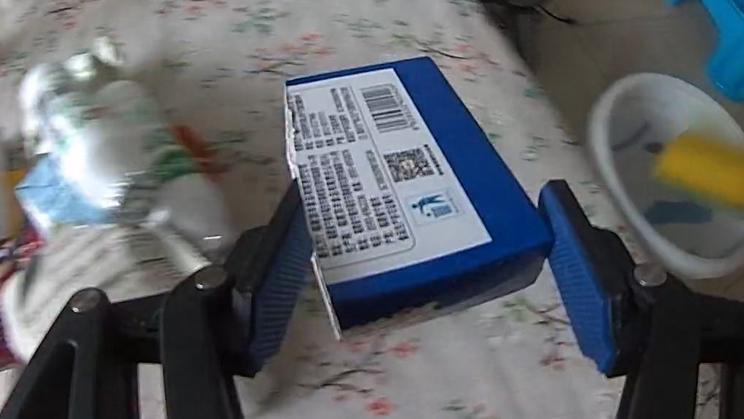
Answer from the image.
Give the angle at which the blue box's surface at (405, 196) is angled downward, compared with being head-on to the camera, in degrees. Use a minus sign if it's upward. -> -38
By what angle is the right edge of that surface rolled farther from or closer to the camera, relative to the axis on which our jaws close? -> 0°
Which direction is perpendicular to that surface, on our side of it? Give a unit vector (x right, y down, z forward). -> [-0.07, -0.59, -0.81]
